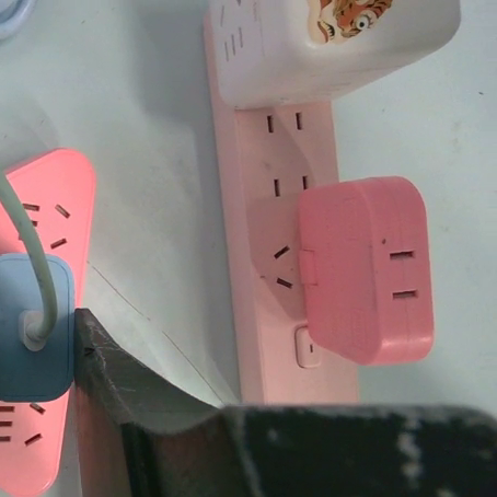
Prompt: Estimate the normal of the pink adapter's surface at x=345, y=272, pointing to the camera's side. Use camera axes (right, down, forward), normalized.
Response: x=-0.95, y=0.10, z=-0.31

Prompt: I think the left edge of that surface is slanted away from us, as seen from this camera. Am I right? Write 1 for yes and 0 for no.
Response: 1

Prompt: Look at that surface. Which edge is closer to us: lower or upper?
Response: upper

